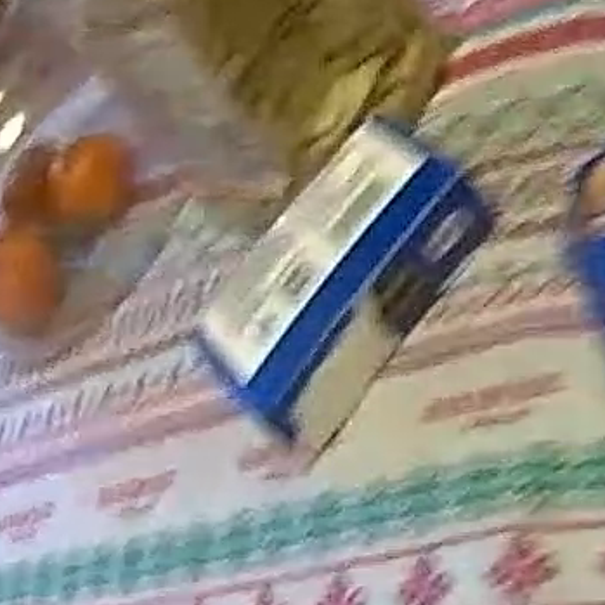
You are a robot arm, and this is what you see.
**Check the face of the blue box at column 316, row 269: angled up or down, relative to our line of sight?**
up

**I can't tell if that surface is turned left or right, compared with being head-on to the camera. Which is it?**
left

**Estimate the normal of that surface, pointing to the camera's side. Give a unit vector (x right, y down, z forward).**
(-0.59, -0.53, -0.61)

